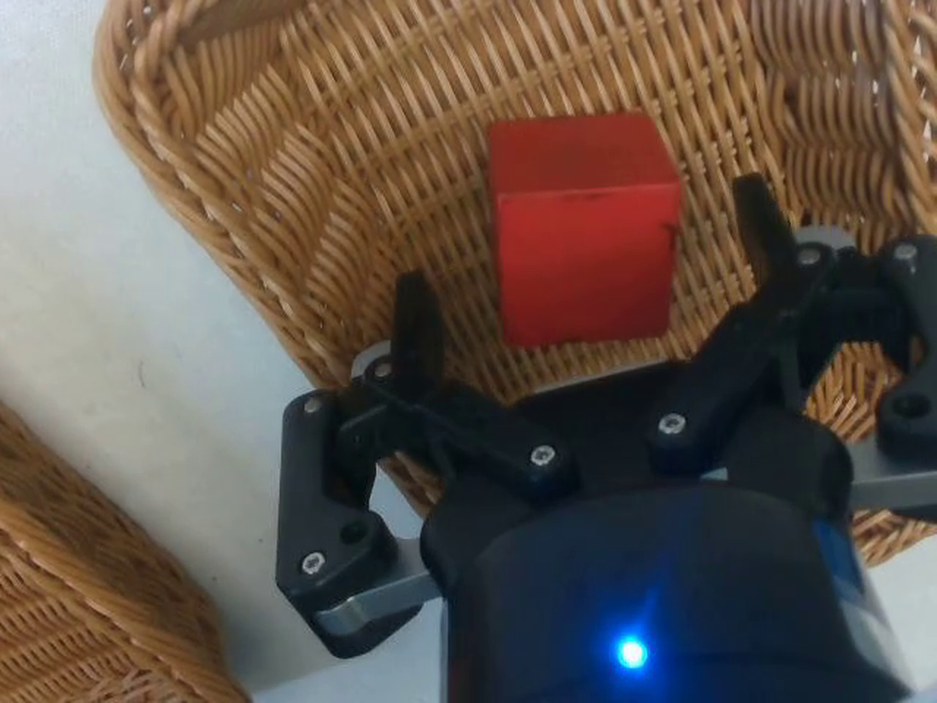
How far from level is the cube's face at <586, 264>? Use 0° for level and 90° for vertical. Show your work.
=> Normal (right, down, forward): [0.05, 0.60, -0.80]
Up: [0.03, 0.60, -0.80]
Result: 1°
